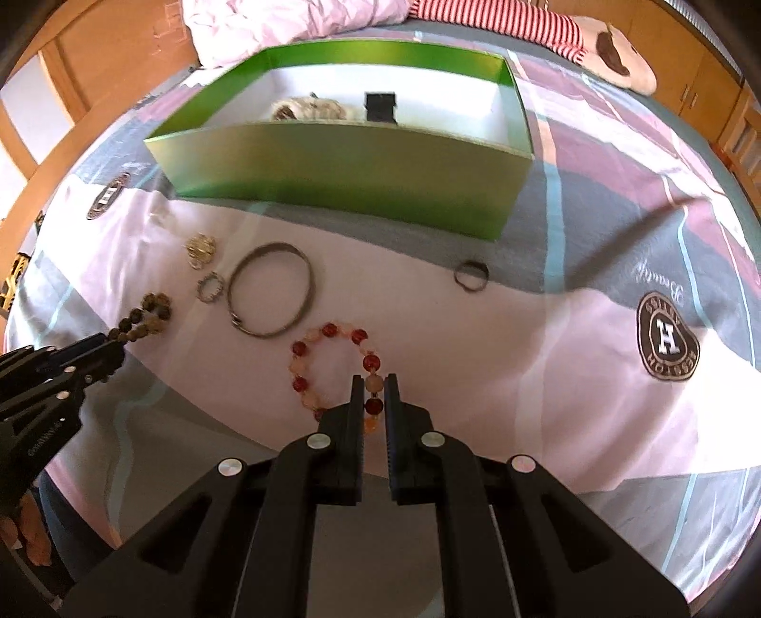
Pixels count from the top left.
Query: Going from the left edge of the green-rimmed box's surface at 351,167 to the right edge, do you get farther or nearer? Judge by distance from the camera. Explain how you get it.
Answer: Normal (right, down, forward): (-0.25, 0.88, -0.40)
Result: nearer
